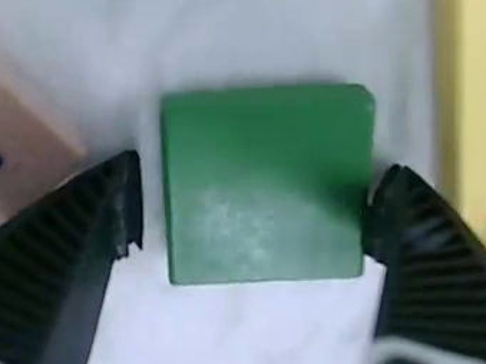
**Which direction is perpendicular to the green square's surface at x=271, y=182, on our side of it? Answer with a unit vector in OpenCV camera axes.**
(0.11, 0.46, -0.88)

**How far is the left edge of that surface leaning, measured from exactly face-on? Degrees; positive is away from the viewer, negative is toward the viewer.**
-10

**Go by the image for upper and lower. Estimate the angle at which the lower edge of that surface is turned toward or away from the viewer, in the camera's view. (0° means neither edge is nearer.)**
28 deg away

